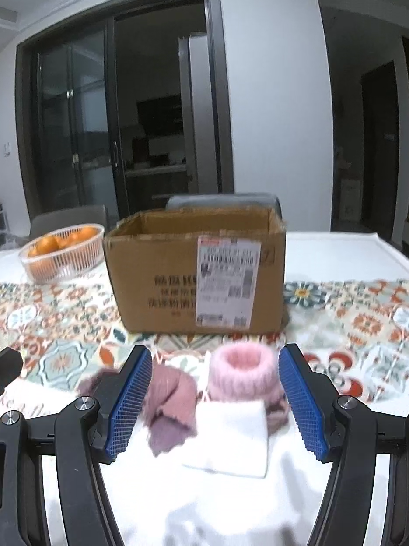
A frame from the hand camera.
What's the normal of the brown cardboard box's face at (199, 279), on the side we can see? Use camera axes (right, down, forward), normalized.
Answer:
(-0.12, 0.45, -0.89)
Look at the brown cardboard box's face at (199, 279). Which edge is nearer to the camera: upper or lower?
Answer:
Upper.
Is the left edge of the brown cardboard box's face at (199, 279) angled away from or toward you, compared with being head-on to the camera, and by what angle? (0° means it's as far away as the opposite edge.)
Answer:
Away by 9 degrees.
